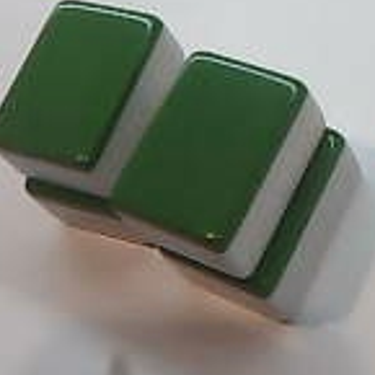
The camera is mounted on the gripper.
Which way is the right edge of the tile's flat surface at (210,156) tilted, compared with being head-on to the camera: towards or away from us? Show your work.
Normal (right, down, forward): (-0.35, -0.40, -0.84)
Result: towards
